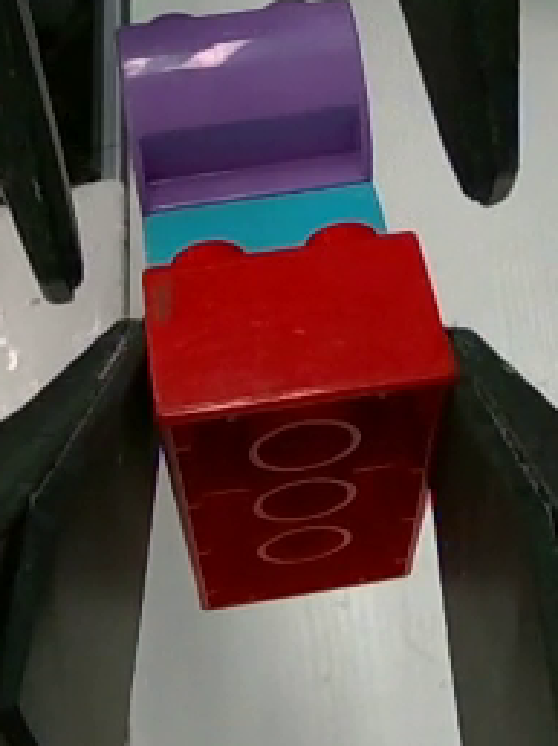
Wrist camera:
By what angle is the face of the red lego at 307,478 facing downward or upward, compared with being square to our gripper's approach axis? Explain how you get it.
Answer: Normal (right, down, forward): [0.11, 0.88, -0.47]
Fingers: [0.01, -0.85, 0.53]
Result: 4 degrees down.
